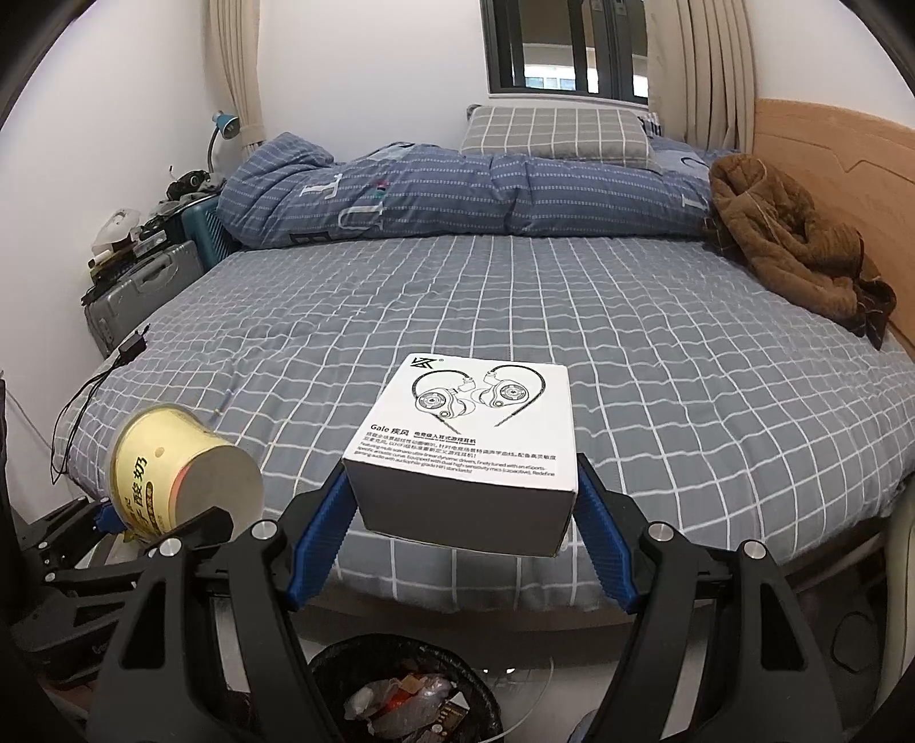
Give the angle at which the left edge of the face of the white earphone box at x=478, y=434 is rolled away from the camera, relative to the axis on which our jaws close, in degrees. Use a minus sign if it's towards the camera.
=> 0
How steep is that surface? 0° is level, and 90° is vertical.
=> 4 degrees
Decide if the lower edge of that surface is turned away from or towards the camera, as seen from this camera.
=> towards
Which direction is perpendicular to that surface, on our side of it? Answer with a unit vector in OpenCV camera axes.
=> (-0.01, -0.83, -0.56)
